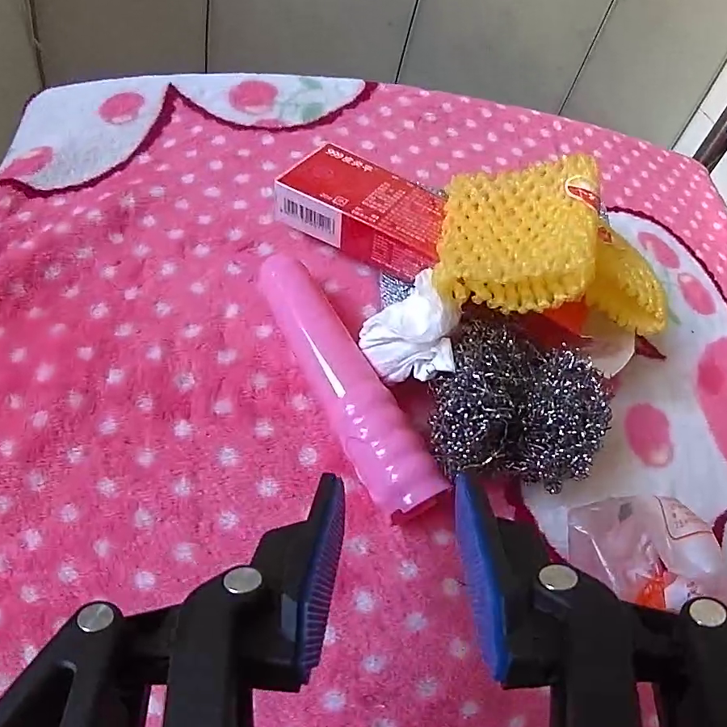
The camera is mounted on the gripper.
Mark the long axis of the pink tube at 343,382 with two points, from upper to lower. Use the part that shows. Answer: 273,255 and 417,508
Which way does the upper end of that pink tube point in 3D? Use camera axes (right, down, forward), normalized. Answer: [-0.46, -0.76, 0.47]
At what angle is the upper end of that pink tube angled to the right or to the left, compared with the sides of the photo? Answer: left by 30°
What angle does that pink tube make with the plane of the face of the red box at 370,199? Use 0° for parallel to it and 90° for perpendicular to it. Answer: 3°
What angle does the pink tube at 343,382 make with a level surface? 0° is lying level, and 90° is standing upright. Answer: 4°
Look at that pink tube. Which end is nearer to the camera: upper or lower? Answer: lower
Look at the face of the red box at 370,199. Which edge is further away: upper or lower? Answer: upper
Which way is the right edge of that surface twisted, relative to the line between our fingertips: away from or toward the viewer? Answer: away
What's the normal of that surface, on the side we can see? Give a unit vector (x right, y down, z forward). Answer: [0.15, -0.53, -0.84]
